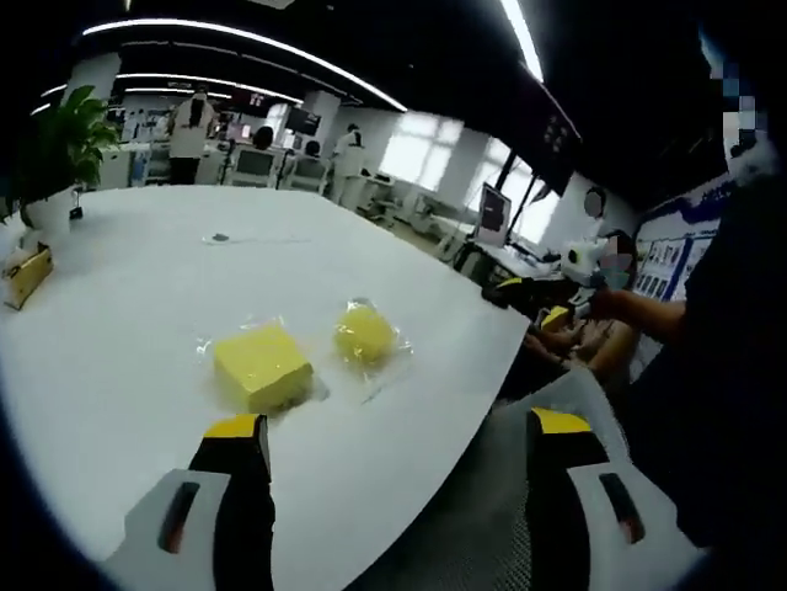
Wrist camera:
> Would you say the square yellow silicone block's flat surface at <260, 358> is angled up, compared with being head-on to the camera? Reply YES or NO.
YES
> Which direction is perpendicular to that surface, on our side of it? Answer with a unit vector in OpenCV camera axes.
[0.35, -0.84, -0.42]
